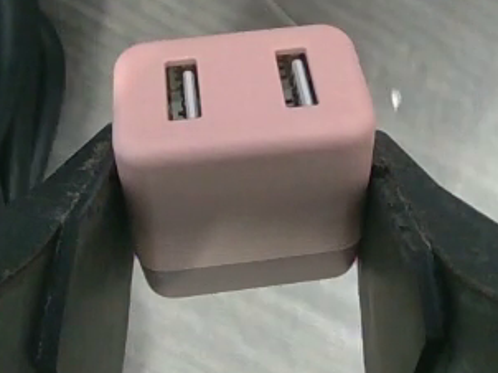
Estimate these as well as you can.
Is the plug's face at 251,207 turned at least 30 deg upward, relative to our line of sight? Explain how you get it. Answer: Normal (right, down, forward): (0.09, 0.74, -0.67)
Result: no
